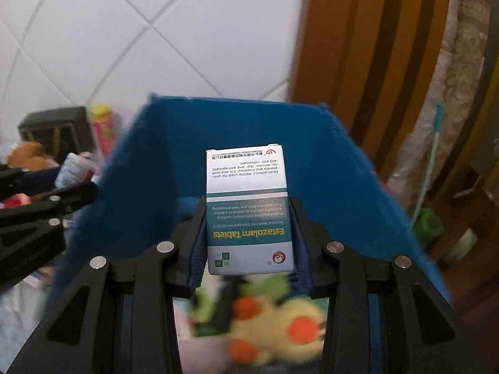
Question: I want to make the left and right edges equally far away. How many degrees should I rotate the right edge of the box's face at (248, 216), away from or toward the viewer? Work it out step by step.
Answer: Normal (right, down, forward): (-0.11, -0.17, -0.98)
Result: Turn it away from the viewer by 7 deg.

